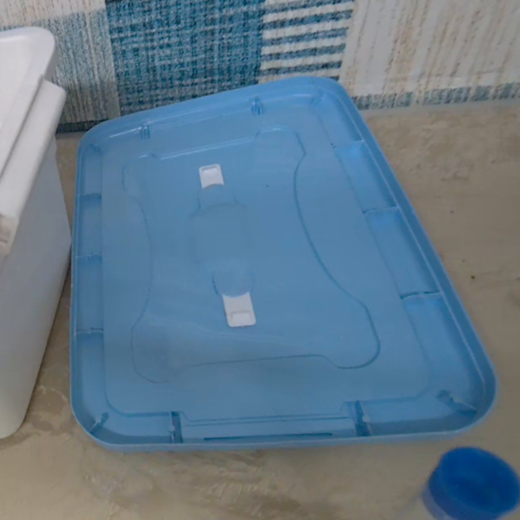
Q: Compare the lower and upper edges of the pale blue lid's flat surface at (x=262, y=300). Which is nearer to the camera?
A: The lower edge.
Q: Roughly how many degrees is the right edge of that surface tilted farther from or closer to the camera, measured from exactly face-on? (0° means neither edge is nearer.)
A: 5° farther from the camera.
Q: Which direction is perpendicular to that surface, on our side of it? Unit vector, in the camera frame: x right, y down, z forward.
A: (0.06, -0.64, -0.76)
